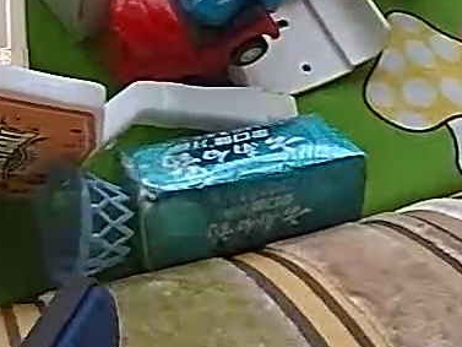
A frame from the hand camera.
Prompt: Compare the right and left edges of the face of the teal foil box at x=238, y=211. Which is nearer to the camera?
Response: Left

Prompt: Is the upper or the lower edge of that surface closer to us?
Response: Upper

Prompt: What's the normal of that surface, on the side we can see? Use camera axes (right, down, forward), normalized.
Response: [0.38, 0.38, -0.84]

